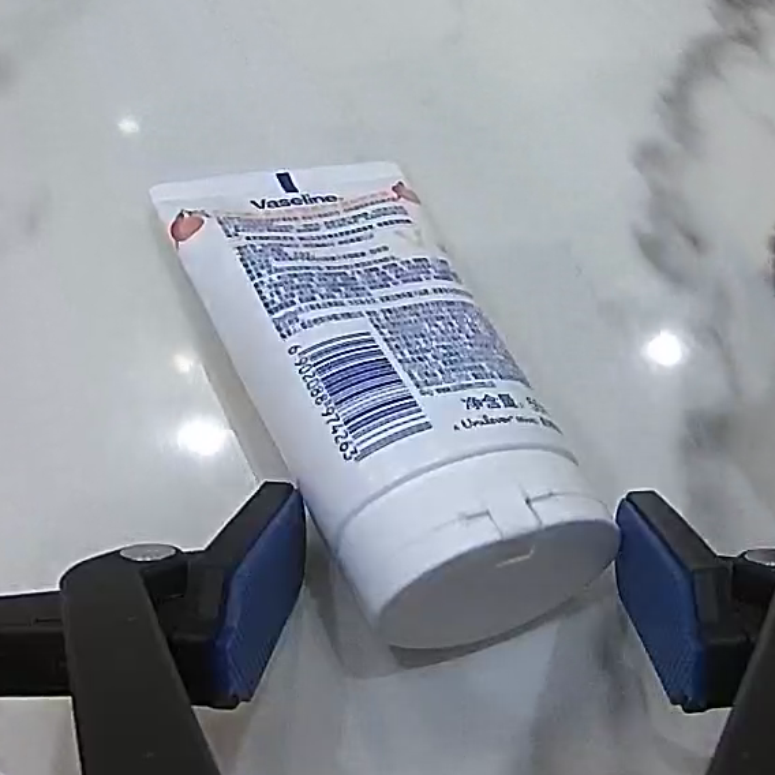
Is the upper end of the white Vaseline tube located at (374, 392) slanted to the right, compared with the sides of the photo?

No

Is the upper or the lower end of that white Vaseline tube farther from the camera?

Upper

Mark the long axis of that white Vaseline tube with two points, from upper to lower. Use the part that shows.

(222, 142) and (532, 637)

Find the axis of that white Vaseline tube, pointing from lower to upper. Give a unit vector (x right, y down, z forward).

[-0.45, -0.71, 0.54]

